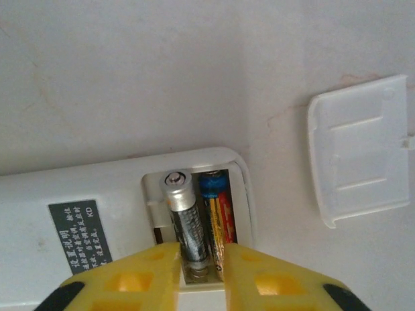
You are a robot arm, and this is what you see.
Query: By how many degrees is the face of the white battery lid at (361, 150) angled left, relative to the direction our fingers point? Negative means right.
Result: 3
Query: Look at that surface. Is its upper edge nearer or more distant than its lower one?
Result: Nearer.
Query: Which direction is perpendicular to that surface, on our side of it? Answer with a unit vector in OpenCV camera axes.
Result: x=-0.02, y=0.29, z=-0.96
